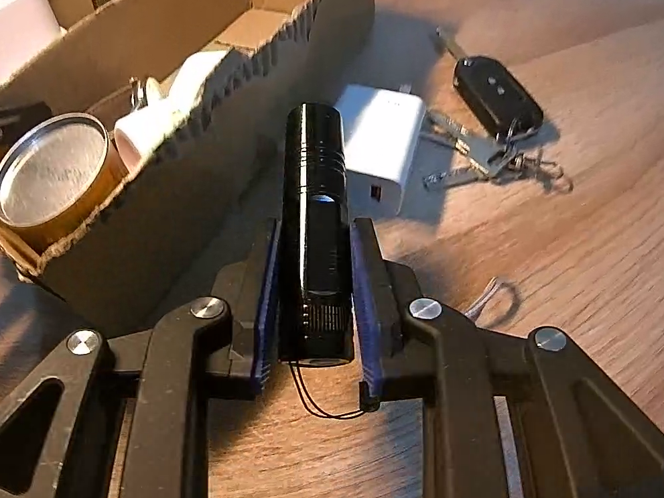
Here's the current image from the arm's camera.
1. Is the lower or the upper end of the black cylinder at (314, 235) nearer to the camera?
The lower end
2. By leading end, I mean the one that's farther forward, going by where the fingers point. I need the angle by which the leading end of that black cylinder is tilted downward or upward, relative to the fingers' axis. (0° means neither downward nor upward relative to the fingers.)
37° upward
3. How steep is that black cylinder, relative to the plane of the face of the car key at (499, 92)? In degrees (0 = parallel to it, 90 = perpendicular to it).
8°
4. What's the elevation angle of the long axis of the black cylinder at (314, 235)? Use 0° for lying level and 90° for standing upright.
7°
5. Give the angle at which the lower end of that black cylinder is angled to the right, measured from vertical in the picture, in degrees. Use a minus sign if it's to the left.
0
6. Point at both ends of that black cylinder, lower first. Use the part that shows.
(315, 365) and (314, 103)
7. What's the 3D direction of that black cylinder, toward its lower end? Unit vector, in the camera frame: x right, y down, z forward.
x=0.03, y=0.94, z=-0.35
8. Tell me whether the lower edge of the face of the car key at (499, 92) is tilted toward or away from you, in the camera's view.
Toward me
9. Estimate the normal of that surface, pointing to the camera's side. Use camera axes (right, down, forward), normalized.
x=-0.07, y=-0.48, z=-0.87
